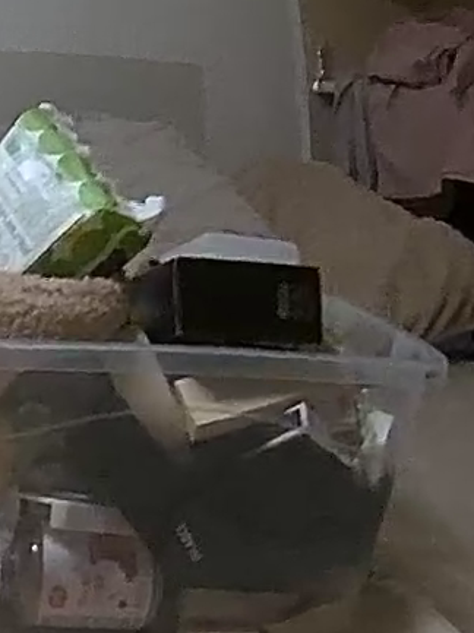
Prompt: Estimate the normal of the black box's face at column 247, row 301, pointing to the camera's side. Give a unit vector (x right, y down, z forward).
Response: (0.41, -0.08, -0.91)

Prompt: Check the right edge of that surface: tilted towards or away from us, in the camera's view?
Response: Away from us

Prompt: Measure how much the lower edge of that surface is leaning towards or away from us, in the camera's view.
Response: 6 degrees towards us

